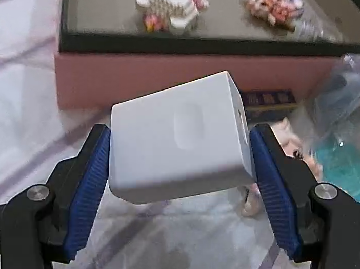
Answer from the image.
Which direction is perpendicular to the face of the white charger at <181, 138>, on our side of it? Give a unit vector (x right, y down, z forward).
(-0.37, -0.37, -0.85)
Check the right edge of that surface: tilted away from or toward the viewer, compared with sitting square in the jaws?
Toward the viewer
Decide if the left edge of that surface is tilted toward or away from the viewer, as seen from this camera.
Away from the viewer
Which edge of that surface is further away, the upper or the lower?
The upper edge
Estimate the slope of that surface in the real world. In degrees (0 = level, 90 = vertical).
38 degrees
